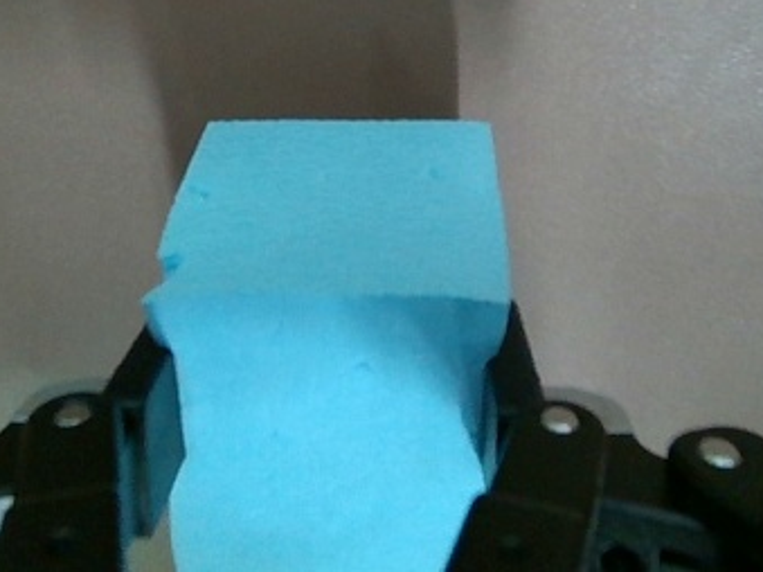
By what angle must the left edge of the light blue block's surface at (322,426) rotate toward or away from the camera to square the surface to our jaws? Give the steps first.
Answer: Normal (right, down, forward): x=-0.04, y=0.54, z=-0.84
Line between the fingertips: x=1.00, y=-0.02, z=-0.02
Result: turn it toward the camera by 2°
